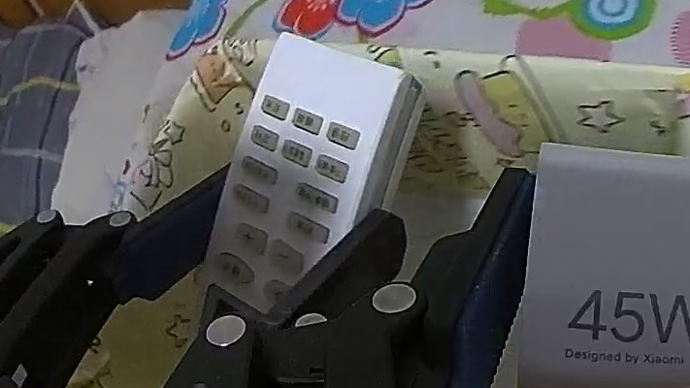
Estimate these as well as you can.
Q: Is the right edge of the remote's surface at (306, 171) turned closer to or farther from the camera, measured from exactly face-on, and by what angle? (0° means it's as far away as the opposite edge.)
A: 32 deg closer to the camera
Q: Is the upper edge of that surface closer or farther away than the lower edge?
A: farther away
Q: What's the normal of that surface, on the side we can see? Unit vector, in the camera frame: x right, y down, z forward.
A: [-0.47, -0.13, -0.87]
